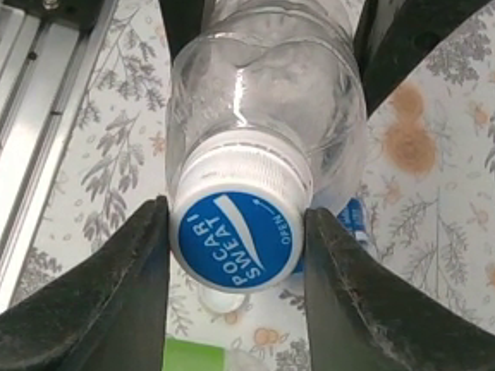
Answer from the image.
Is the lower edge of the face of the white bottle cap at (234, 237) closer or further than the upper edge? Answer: further
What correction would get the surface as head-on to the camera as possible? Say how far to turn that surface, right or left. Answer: turn it right by 2°
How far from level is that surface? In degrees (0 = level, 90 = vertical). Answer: 49°
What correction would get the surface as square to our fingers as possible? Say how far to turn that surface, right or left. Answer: turn it right by 1°
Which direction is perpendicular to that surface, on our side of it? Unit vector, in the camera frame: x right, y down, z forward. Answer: x=-0.02, y=0.45, z=-0.89
